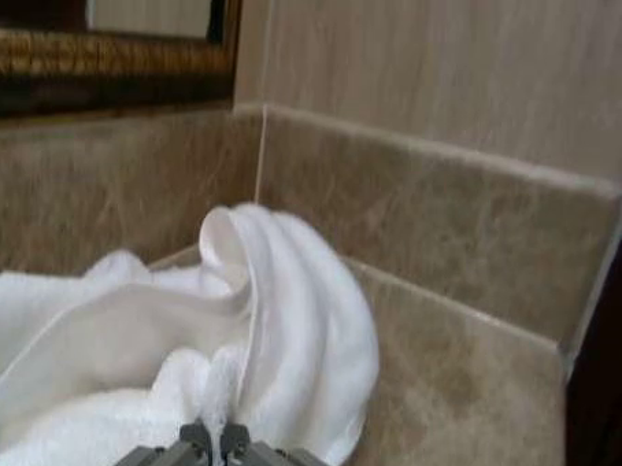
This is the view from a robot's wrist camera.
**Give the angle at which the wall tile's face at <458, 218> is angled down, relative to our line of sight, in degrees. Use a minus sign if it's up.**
6

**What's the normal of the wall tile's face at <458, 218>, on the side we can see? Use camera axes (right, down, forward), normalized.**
x=-0.40, y=0.11, z=-0.91

